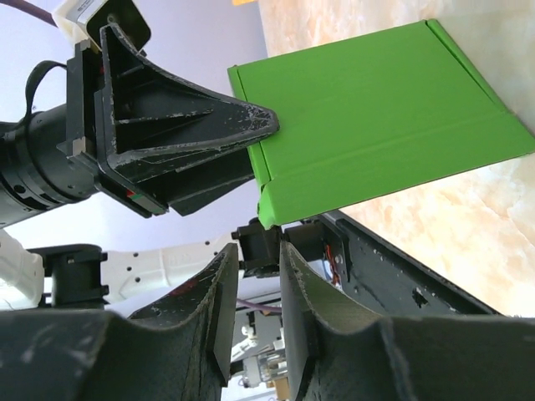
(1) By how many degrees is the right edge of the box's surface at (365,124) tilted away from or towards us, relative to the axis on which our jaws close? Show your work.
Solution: Normal (right, down, forward): (-0.09, -0.44, -0.89)
Line between the fingertips: (1.00, 0.01, 0.01)
Result: towards by 6°
